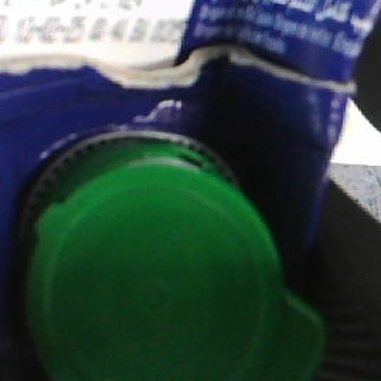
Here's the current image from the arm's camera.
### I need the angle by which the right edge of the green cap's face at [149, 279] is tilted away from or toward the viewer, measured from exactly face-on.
Away by 8 degrees

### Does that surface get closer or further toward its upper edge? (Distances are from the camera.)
Closer

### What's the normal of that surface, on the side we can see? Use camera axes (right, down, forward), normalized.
x=0.19, y=0.30, z=-0.94

